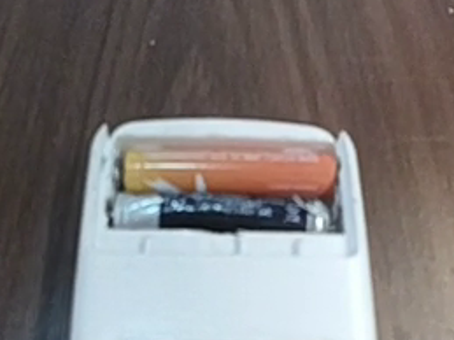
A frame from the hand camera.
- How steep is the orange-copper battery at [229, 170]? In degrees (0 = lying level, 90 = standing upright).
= 2 deg
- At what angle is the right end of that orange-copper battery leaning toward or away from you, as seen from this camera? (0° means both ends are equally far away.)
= away by 2 deg
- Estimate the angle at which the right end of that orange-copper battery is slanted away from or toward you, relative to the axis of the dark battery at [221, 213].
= toward by 1 deg
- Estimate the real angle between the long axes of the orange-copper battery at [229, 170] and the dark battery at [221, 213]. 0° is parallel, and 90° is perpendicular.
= 2 deg
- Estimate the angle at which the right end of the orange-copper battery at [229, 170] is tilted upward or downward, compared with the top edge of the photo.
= down by 1 deg
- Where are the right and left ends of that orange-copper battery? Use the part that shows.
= [337, 174] and [121, 169]
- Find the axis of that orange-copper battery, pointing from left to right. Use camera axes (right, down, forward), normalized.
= (1.00, 0.02, 0.03)
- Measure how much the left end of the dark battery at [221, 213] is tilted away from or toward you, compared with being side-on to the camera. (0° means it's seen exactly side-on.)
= toward by 3 deg
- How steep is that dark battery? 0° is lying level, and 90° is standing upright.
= 0 deg
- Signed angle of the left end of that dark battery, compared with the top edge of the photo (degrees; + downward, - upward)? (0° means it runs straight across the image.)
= -2
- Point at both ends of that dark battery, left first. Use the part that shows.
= [113, 210] and [330, 218]
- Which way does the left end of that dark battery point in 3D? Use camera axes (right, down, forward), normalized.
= (-1.00, -0.04, -0.06)
